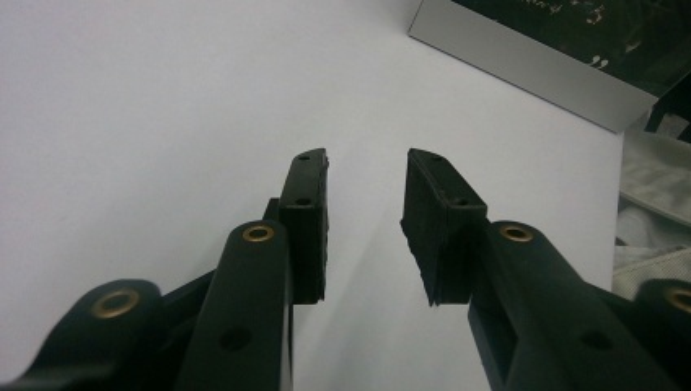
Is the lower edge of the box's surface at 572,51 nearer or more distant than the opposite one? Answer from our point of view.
More distant
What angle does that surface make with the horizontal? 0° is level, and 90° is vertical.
85 deg
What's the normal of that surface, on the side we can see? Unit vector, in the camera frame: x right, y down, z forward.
(-0.37, 0.72, -0.58)
